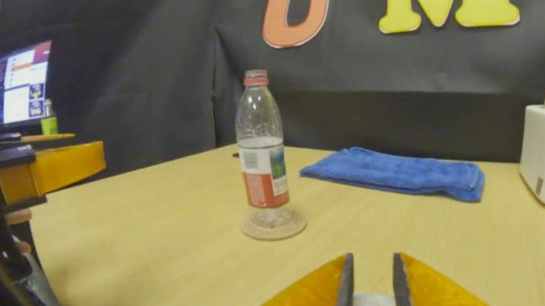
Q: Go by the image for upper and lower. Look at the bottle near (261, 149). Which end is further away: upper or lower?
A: Lower.
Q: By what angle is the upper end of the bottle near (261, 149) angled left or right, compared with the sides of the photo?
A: 6 deg left.
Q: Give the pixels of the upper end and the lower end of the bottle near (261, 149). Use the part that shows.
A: (256, 70) and (274, 228)
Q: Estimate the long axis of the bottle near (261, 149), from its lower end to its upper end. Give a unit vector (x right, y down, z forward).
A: x=-0.09, y=-0.98, z=-0.20
